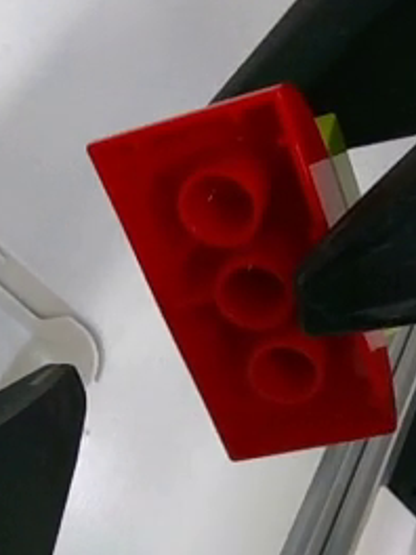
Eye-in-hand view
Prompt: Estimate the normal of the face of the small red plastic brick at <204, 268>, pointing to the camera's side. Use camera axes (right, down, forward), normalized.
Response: [-0.07, 0.37, -0.93]

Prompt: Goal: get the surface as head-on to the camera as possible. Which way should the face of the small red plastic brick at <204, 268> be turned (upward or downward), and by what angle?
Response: turn it up by 21°

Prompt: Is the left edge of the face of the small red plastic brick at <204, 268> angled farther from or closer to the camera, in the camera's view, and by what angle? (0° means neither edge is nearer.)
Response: farther by 5°

